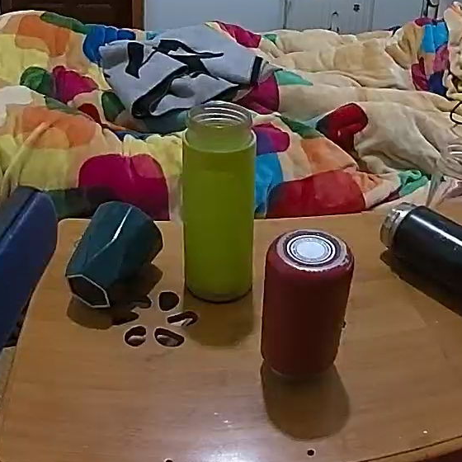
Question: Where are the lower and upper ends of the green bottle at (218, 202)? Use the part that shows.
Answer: (219, 301) and (218, 101)

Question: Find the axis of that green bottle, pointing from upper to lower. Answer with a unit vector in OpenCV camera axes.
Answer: x=-0.01, y=0.82, z=0.57

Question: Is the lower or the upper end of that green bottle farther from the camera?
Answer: lower

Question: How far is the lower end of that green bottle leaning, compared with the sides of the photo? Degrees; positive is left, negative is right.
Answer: 0

